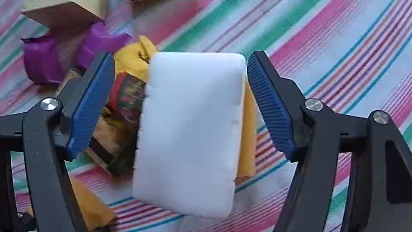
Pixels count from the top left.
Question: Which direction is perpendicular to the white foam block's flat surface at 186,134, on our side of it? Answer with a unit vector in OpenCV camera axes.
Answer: x=-0.27, y=-0.01, z=-0.96

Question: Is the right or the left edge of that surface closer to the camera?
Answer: The right edge.

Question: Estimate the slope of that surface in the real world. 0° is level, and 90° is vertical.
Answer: 1°.

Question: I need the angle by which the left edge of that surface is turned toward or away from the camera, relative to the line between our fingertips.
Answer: Away from the camera by 22°.

